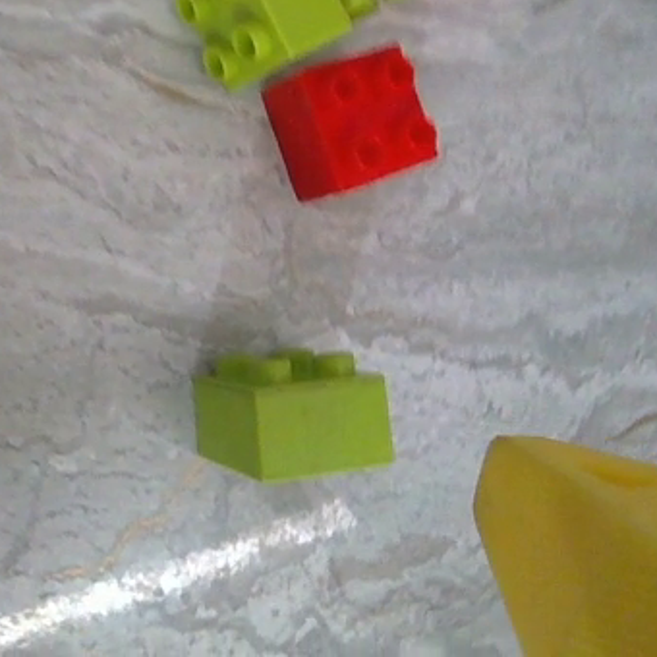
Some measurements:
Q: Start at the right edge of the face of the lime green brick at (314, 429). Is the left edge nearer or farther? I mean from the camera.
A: nearer
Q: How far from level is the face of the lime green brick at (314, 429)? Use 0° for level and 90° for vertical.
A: 2°
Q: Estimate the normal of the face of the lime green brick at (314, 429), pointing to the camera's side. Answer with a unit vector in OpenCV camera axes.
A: [0.53, 0.02, -0.85]
